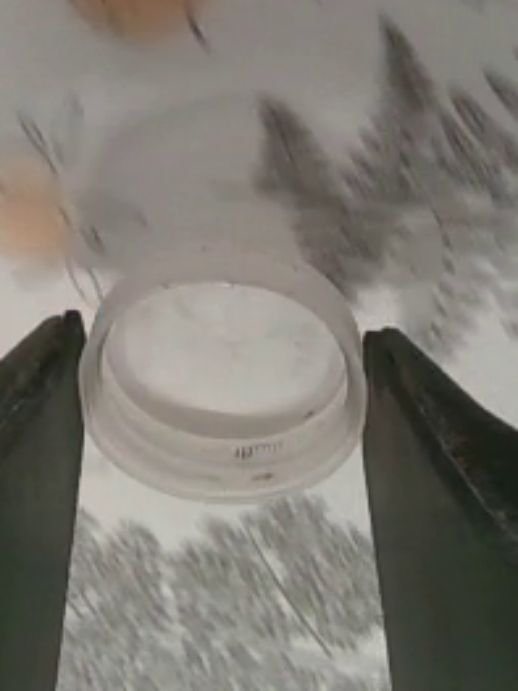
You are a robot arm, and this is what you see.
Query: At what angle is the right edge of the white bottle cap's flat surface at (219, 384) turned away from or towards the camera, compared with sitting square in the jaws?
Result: 0 deg
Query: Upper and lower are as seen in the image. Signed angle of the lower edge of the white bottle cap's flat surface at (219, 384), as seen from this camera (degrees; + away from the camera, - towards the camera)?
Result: -7
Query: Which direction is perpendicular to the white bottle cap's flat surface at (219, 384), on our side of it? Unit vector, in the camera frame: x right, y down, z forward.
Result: [0.01, -0.16, -0.99]
